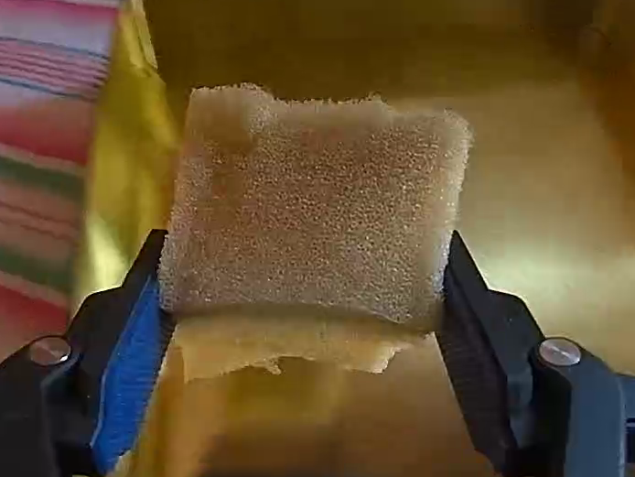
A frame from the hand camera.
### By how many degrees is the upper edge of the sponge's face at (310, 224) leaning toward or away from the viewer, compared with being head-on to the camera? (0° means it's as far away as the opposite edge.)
3° away

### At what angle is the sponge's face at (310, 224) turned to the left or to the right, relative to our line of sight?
3° right

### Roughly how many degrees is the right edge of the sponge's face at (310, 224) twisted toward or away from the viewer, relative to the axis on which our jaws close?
2° away

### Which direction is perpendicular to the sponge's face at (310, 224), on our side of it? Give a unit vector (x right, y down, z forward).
[0.07, -0.03, -1.00]

